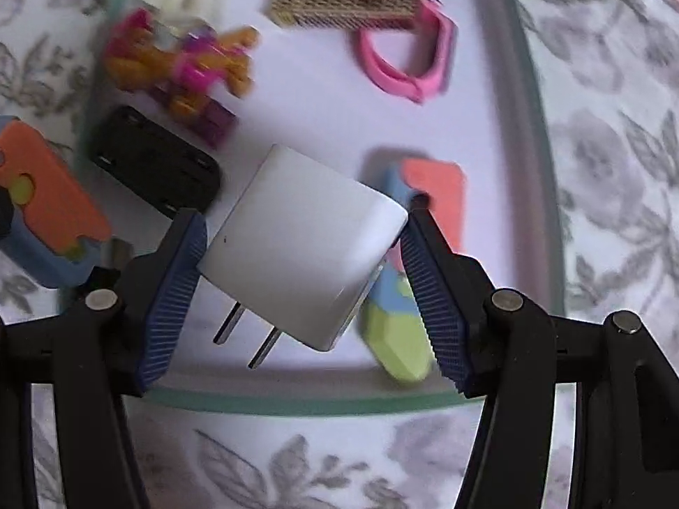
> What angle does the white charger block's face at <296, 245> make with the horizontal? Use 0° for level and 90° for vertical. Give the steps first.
Normal (right, down, forward): (-0.08, -0.09, -0.99)
Up: (0.03, -0.07, -1.00)
Result: 7°
